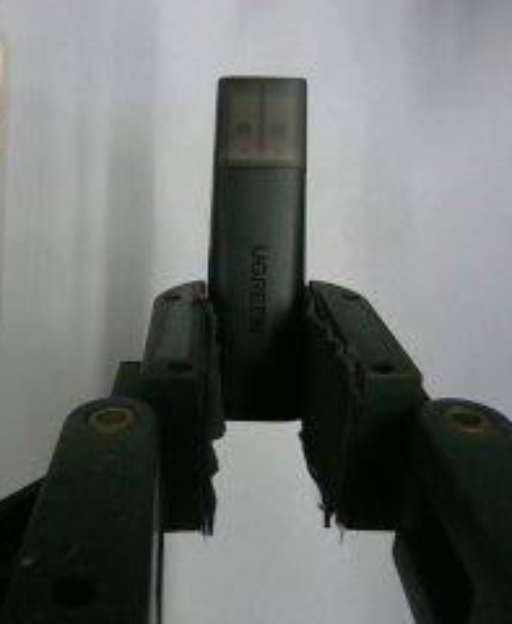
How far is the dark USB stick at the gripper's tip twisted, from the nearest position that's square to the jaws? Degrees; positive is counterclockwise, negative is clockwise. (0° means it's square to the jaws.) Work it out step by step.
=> Ends: upper (260, 78); lower (257, 420)
Axis, lower to upper (right, down, forward): [0.01, -0.99, -0.13]
Fingers: [-0.09, -0.30, 0.95]
Result: 0
